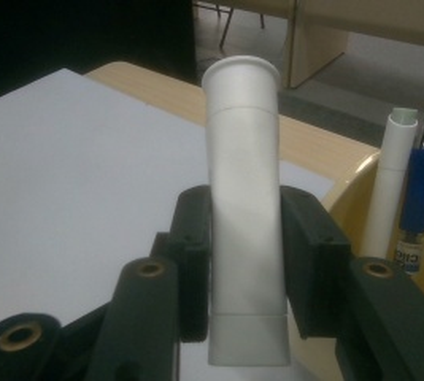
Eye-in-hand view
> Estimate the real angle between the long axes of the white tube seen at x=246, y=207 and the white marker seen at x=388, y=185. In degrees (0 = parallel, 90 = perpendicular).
32 deg.
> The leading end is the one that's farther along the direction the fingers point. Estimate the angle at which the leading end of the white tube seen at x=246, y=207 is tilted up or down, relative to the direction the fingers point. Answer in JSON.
{"direction": "up", "degrees": 53}
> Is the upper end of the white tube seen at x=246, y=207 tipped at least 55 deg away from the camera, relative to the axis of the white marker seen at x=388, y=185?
No.
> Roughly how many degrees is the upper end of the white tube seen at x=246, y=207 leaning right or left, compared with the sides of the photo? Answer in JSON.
{"direction": "left", "degrees": 2}
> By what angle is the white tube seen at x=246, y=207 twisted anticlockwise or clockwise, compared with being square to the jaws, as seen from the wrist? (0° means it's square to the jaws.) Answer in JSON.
{"direction": "none", "degrees": 0}
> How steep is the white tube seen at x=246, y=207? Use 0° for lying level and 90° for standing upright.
26 deg.
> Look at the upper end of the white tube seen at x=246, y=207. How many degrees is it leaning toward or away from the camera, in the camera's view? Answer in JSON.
{"direction": "away", "degrees": 20}
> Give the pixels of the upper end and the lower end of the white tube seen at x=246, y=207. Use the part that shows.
x=242, y=55 and x=251, y=366
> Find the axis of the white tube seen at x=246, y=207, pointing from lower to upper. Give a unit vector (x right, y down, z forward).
[0.00, -0.94, 0.33]
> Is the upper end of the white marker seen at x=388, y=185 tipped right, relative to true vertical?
No.
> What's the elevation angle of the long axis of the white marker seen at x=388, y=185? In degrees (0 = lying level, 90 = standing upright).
57 deg.
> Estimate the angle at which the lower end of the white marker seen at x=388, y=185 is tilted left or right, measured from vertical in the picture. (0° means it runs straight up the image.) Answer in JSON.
{"direction": "left", "degrees": 12}
